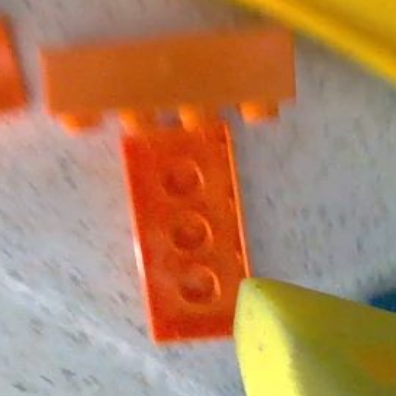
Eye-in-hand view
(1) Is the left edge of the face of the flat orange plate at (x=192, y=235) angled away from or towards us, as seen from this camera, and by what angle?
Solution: 6 deg towards us
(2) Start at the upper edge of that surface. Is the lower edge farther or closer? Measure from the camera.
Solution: farther
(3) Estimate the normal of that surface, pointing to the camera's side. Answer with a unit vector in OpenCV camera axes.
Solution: x=0.11, y=0.24, z=-0.96
